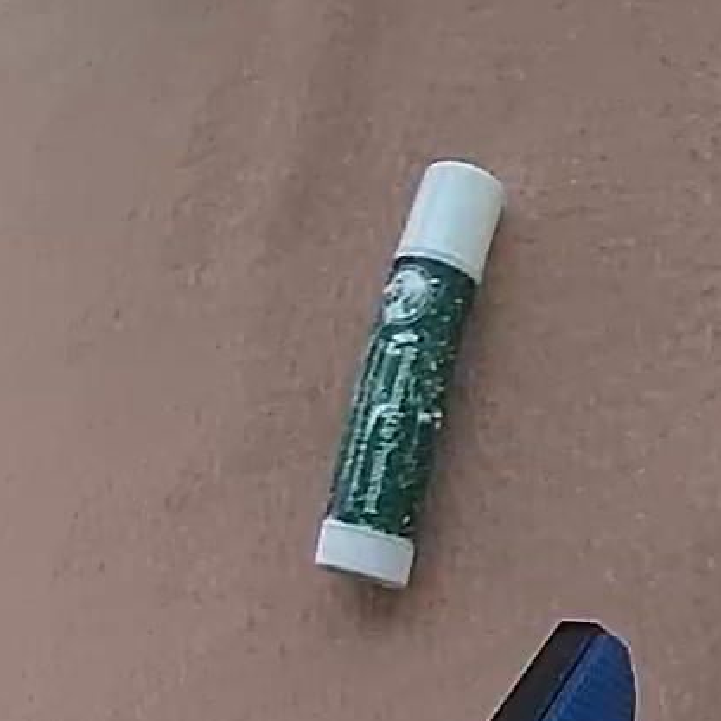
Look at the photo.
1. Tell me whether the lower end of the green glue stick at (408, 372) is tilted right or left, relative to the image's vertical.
Left.
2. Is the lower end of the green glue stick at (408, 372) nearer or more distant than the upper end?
Nearer.
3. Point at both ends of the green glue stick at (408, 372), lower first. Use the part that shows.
(360, 582) and (471, 164)
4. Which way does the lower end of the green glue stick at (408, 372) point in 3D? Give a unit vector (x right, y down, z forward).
(-0.28, 0.93, -0.26)
